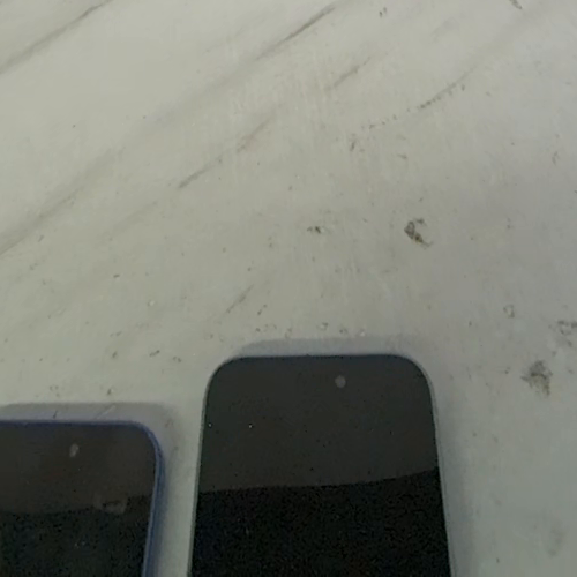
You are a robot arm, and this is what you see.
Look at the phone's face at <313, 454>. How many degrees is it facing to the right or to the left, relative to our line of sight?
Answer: Left by 8 degrees
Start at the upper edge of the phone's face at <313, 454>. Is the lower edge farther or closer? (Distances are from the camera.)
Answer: Closer
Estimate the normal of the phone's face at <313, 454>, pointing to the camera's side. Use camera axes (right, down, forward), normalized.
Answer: [-0.15, -0.47, -0.87]
